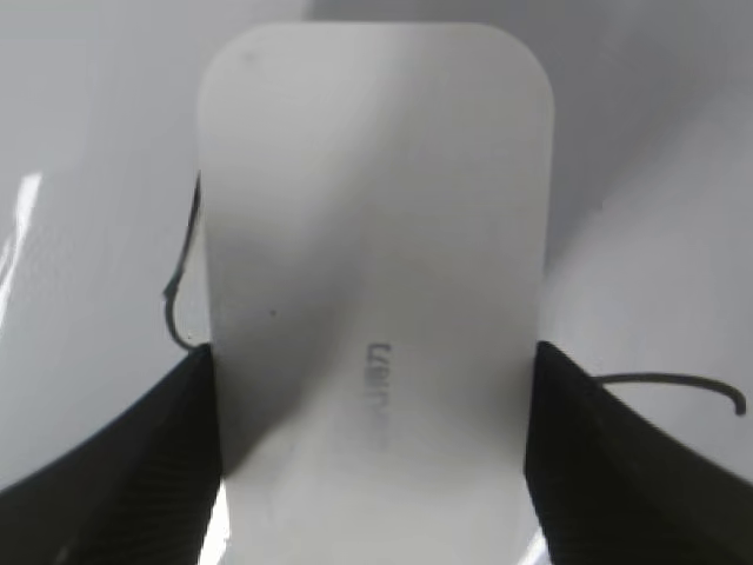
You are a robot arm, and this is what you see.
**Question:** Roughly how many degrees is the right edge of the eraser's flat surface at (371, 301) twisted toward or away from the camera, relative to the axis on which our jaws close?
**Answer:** 0°

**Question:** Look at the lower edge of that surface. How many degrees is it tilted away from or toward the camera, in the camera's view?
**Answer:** away from the camera by 15°

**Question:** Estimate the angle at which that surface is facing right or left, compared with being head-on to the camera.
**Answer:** right by 1°

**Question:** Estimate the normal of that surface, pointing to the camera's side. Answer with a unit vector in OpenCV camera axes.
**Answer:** (0.03, 0.23, -0.97)

